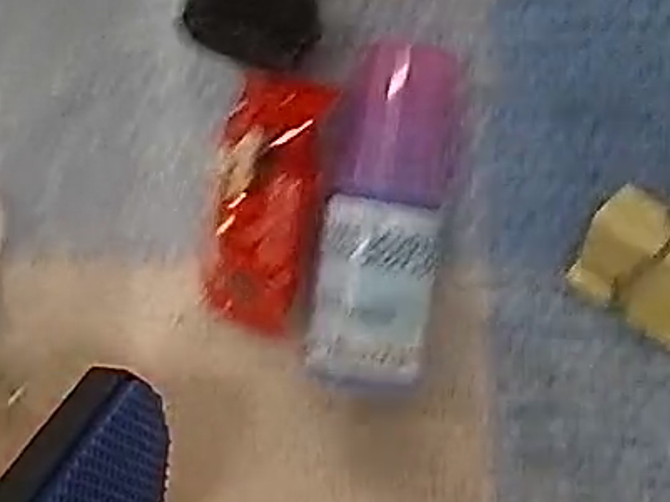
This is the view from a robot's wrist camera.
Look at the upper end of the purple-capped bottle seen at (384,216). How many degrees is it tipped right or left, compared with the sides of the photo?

Right by 8 degrees.

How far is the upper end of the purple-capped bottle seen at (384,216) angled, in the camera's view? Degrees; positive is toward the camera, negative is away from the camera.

-5

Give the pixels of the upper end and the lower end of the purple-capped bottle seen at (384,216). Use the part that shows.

(410,40) and (361,391)

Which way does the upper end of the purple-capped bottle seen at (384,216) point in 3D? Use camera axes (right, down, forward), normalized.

x=0.15, y=-0.99, z=0.04

